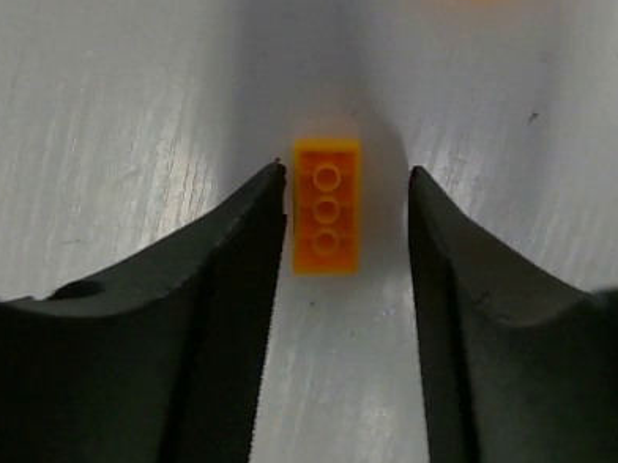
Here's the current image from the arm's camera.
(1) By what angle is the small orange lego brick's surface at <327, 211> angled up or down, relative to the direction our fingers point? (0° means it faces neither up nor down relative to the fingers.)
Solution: 43 degrees up
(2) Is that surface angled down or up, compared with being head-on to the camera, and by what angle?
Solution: 17 degrees down
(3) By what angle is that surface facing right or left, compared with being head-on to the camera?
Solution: 5 degrees right
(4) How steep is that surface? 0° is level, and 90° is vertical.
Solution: 3 degrees
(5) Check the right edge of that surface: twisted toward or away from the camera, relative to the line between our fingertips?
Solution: Away
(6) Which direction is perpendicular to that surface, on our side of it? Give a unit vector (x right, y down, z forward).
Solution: (0.05, 0.33, -0.94)
